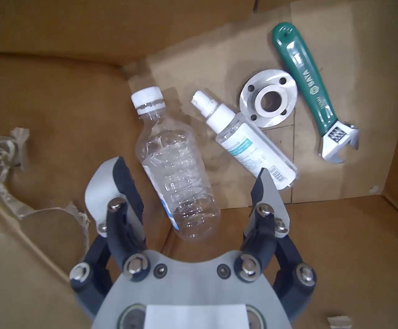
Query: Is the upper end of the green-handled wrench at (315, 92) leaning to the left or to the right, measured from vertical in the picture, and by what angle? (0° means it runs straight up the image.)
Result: 26° to the left.
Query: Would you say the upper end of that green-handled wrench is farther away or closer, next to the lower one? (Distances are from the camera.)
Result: Closer.
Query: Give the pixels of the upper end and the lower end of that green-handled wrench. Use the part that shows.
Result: (278, 24) and (345, 161)
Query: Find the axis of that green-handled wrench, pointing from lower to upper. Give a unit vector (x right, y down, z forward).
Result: x=-0.62, y=-0.73, z=-0.27
